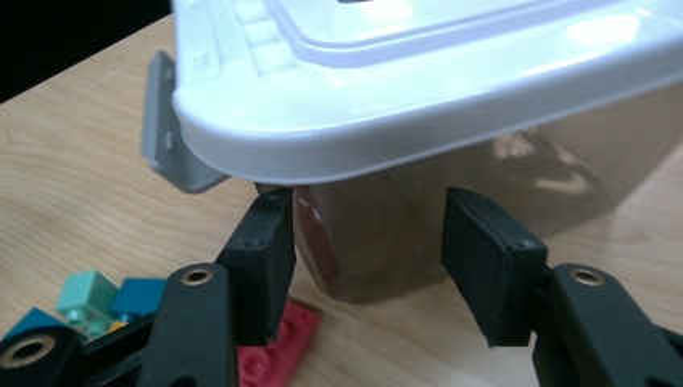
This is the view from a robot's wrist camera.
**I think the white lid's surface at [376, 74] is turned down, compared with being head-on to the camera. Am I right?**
No.

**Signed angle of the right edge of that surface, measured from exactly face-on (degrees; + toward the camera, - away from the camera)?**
3

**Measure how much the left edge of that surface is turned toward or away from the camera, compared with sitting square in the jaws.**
Away by 6°.

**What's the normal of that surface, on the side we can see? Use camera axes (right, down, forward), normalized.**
(-0.09, -0.63, -0.77)

